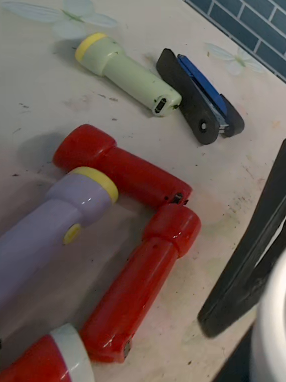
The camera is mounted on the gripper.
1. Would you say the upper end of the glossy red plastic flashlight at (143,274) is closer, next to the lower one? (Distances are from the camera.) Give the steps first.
Ends: upper (184,206); lower (93,360)
Axis, lower to upper (right, down, forward): (0.47, -0.73, 0.51)
Result: no
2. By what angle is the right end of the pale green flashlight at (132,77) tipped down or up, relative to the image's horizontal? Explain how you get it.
Ends: right (175,109); left (82,41)
Result: 36 degrees down
